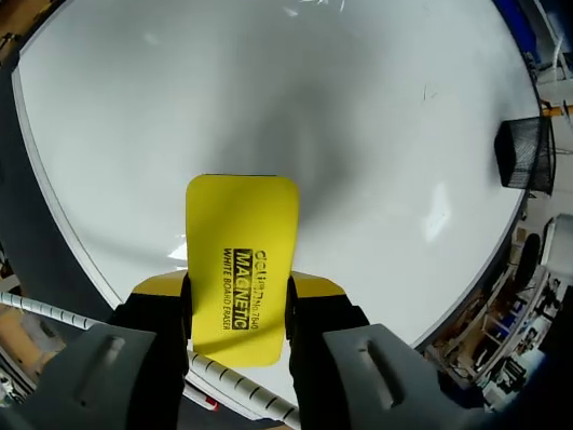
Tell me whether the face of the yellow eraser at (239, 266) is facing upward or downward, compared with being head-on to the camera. Down.
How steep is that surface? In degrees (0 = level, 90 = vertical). 4°.
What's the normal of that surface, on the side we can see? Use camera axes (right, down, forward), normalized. (0.22, 0.16, -0.96)
